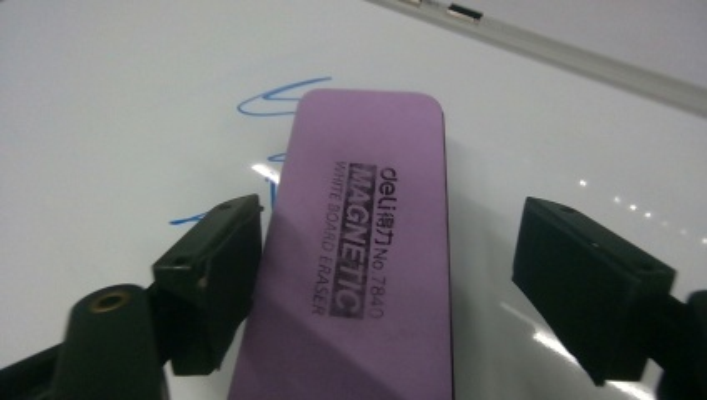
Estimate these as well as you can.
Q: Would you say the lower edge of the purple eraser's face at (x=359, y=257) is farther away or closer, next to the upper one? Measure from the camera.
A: closer
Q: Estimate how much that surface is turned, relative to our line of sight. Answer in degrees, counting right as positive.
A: -2
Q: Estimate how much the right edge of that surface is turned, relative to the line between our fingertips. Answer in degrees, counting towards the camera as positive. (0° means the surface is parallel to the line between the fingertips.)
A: 3
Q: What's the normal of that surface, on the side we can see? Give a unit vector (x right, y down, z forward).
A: (-0.04, -0.48, -0.87)
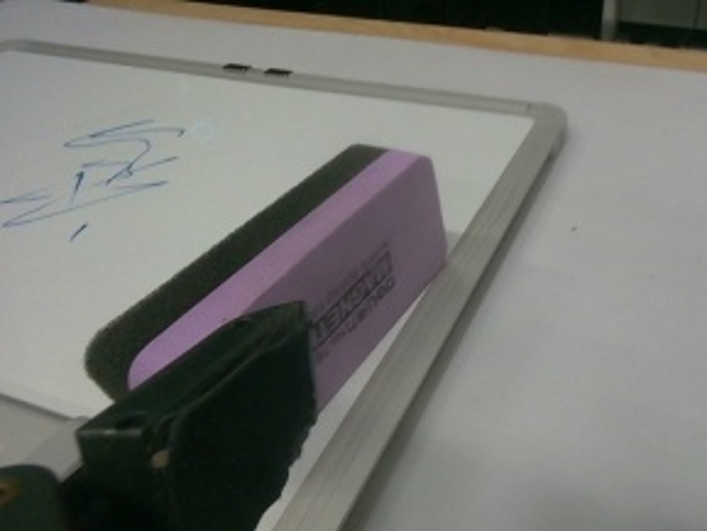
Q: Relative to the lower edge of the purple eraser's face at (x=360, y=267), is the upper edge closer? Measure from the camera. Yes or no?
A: yes
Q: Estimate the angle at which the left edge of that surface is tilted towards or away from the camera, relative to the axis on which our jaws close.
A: 65 deg towards the camera
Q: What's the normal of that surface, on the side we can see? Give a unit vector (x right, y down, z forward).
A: (0.76, 0.23, -0.60)
